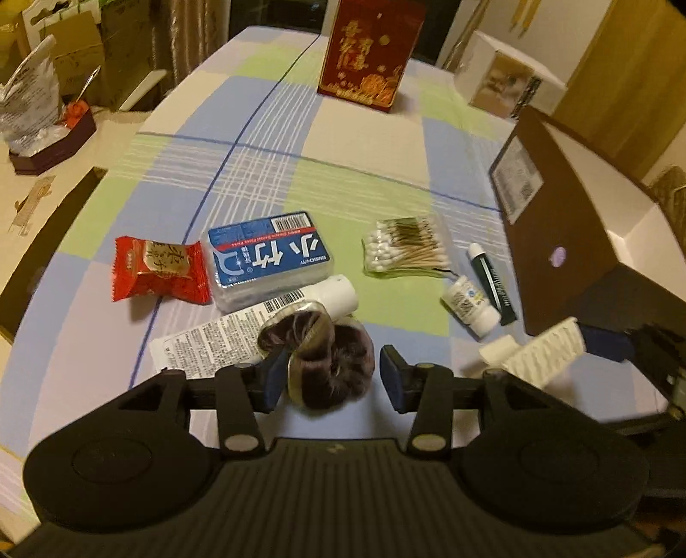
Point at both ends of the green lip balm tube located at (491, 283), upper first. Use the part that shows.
(470, 244) and (511, 323)

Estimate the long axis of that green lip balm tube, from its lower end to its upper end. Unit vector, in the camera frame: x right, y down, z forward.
(-0.34, -0.87, 0.37)

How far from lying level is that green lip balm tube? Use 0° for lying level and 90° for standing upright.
3 degrees

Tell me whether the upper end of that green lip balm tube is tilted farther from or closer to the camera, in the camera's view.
farther from the camera

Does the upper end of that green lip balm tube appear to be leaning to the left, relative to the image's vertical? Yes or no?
yes

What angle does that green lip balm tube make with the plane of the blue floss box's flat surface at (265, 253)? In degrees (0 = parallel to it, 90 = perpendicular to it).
4 degrees

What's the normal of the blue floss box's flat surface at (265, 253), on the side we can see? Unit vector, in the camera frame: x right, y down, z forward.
(0.23, -0.52, -0.82)

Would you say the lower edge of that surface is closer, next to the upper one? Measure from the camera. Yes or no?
yes

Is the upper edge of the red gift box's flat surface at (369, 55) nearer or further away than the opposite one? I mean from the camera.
nearer

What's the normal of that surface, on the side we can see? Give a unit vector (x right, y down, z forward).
(-0.17, 0.81, -0.56)

